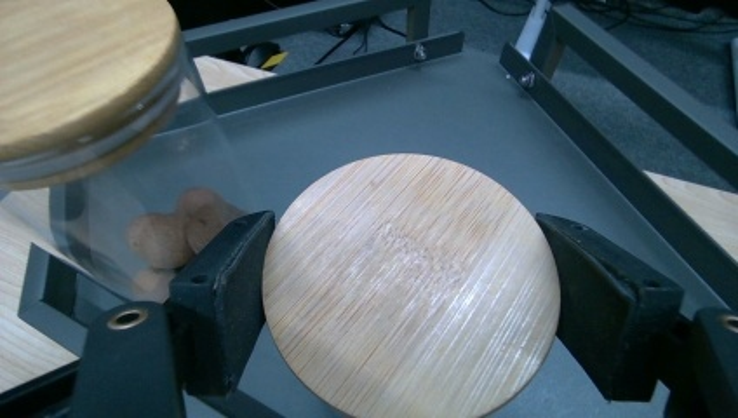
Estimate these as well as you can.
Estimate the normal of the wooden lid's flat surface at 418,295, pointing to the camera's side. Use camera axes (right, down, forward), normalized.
[-0.02, -0.46, -0.89]

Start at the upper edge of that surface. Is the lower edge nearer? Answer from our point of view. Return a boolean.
True

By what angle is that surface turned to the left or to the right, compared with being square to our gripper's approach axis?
2 degrees to the left.

